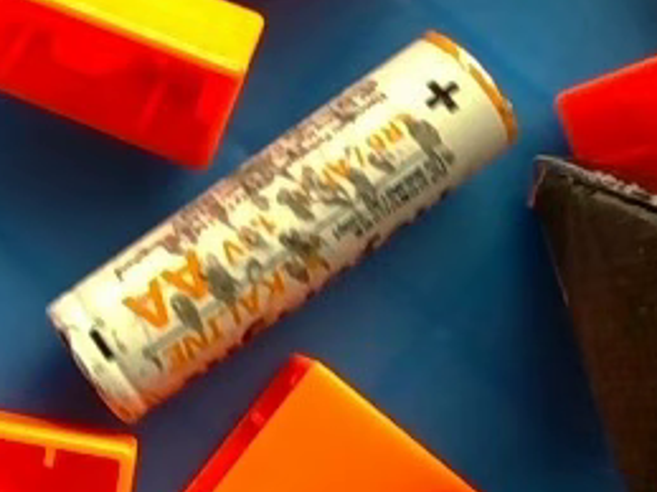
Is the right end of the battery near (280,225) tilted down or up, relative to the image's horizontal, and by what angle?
38 deg up
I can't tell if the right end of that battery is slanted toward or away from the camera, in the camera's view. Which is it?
away from the camera
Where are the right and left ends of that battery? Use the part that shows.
(481,67) and (85,376)
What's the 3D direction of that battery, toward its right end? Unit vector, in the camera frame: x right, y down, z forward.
x=0.76, y=-0.62, z=0.19
